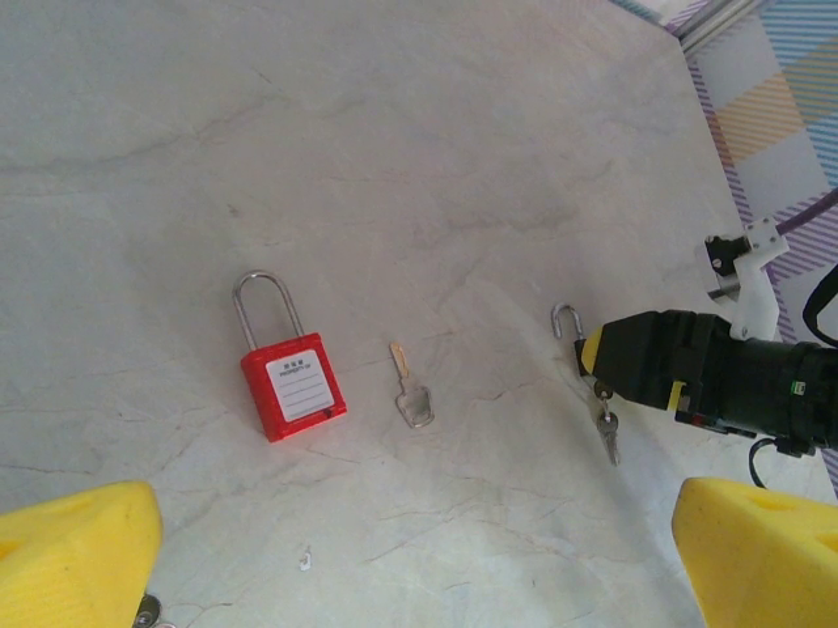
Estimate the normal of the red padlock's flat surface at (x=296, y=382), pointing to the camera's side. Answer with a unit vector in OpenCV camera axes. x=0.52, y=-0.30, z=-0.80
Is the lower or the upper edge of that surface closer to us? lower
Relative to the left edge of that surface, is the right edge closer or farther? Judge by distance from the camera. farther
